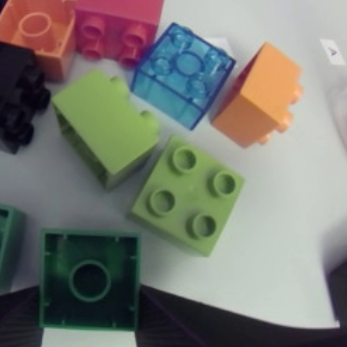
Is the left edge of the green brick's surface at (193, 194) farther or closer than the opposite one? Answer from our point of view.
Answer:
Closer
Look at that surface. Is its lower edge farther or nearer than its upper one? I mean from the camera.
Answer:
Nearer
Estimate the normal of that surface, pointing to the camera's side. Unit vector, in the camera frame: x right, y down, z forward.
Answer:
x=0.23, y=-0.22, z=-0.95
